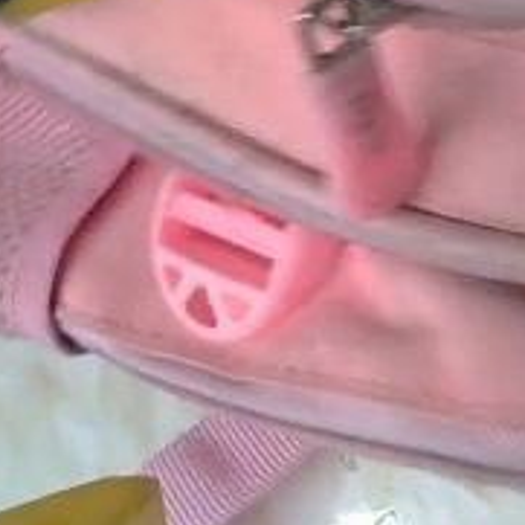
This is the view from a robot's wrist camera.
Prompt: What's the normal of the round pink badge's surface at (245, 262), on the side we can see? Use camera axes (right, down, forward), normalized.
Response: x=-0.68, y=0.19, z=-0.71

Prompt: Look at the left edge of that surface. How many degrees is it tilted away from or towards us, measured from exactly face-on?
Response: 45° away from us.

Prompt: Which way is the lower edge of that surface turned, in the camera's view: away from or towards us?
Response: Away from us.

